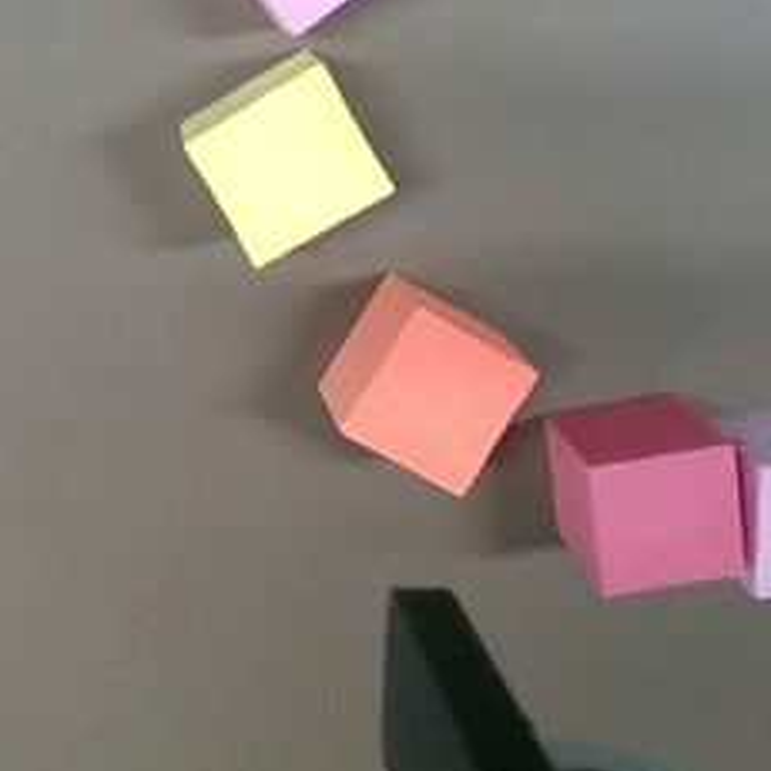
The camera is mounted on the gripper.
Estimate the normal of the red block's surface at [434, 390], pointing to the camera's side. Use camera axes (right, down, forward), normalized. x=0.19, y=0.33, z=-0.93
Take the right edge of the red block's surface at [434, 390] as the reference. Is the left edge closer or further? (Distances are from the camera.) closer
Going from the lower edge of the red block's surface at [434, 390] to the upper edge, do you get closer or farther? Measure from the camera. closer
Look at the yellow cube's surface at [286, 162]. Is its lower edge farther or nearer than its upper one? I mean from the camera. farther
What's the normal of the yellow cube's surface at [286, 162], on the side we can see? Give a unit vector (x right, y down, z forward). x=0.17, y=0.34, z=-0.93
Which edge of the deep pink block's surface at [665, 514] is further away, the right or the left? the right edge
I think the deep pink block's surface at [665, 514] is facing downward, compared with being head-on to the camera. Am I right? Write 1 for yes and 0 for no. 1
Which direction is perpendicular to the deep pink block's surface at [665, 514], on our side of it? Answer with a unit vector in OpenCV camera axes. x=0.18, y=0.34, z=-0.92
